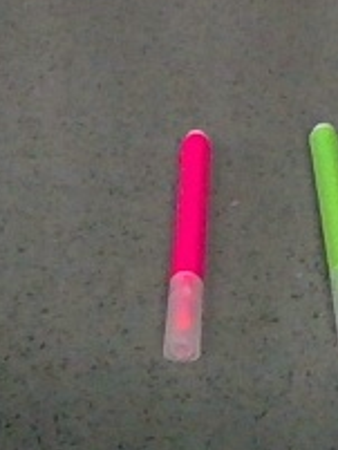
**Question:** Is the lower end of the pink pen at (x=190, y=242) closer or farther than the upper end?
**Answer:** Closer.

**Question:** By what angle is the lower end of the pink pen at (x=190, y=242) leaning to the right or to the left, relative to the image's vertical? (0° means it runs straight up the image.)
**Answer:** 4° left.

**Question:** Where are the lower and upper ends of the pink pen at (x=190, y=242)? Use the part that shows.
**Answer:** (x=180, y=362) and (x=198, y=130)

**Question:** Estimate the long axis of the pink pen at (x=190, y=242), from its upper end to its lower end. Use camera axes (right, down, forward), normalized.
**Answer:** (-0.09, 0.75, -0.66)

